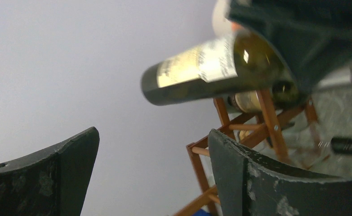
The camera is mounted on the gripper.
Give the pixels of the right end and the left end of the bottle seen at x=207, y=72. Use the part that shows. x=285, y=50 and x=142, y=90
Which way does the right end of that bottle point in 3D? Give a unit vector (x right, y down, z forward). (0.73, -0.10, -0.67)
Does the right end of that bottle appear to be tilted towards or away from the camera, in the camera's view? Towards the camera
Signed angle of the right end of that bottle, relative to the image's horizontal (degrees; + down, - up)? -16
